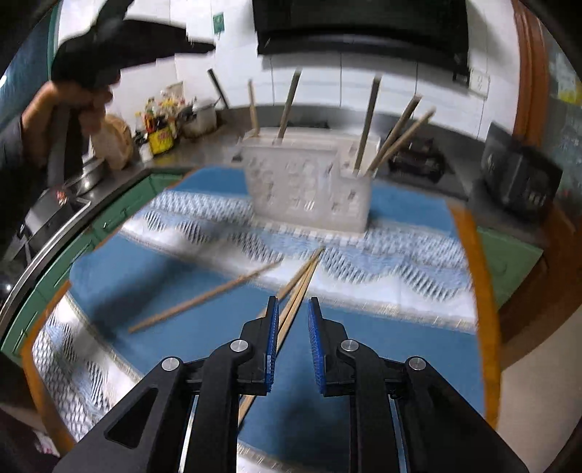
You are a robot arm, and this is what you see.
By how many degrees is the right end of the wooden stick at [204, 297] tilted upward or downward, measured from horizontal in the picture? 25 deg up.
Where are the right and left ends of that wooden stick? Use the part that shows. [282, 260] and [128, 331]
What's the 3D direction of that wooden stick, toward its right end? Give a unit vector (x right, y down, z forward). [0.86, -0.38, 0.35]
